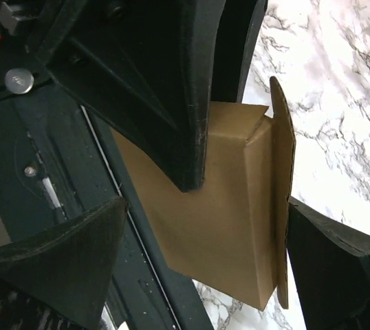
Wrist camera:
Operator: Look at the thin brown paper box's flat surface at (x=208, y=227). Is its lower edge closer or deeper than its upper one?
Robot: deeper
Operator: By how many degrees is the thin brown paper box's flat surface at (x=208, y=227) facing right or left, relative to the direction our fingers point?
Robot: left by 31°
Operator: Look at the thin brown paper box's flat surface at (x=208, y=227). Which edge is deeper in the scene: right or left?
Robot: the left edge
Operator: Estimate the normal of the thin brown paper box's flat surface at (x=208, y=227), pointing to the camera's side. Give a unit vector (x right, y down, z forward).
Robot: [-0.56, 0.54, -0.63]
